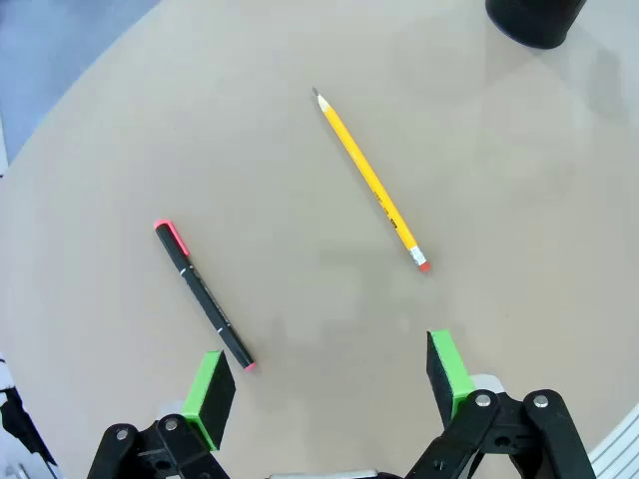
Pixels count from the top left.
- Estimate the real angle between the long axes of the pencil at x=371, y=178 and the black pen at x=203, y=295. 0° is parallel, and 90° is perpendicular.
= 7°
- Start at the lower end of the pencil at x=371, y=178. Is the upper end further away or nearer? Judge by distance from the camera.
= further away
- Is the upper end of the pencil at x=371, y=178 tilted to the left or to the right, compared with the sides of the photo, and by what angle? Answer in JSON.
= {"direction": "left", "degrees": 32}
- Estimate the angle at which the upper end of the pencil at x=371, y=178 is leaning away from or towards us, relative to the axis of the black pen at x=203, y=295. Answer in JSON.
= {"direction": "away", "degrees": 2}
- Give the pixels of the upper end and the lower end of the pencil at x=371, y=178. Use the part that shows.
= x=312, y=88 and x=426, y=271
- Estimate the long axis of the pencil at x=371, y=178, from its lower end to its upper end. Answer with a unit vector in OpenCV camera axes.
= x=-0.48, y=-0.86, z=0.19
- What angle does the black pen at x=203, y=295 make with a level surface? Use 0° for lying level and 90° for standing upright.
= 0°
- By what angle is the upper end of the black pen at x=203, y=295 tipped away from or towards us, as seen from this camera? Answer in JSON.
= {"direction": "away", "degrees": 15}
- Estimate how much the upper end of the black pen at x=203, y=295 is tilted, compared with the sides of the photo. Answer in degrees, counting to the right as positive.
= -32
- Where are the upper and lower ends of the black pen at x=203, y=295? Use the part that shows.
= x=159, y=219 and x=251, y=368
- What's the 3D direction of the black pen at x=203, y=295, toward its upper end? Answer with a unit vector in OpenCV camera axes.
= x=-0.58, y=-0.79, z=0.19
